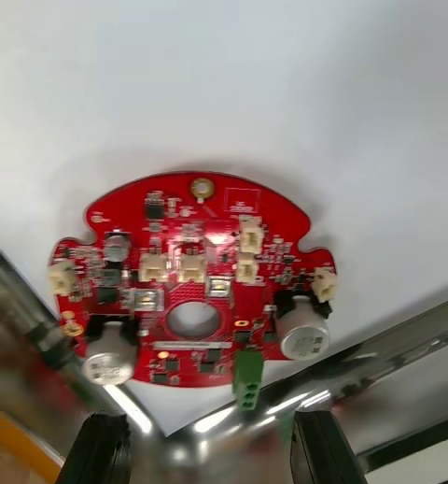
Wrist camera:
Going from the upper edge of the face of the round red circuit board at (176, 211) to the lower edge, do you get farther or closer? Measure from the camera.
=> farther
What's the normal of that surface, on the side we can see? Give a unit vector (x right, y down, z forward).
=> x=0.08, y=0.52, z=-0.85
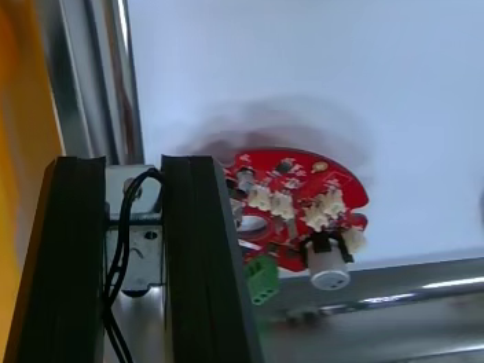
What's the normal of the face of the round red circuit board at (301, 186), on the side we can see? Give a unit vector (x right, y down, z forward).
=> x=0.11, y=0.81, z=-0.57
